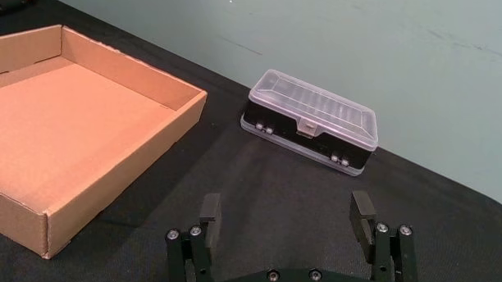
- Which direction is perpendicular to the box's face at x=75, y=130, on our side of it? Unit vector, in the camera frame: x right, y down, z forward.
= x=0.29, y=-0.76, z=-0.58
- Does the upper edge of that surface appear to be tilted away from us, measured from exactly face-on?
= yes
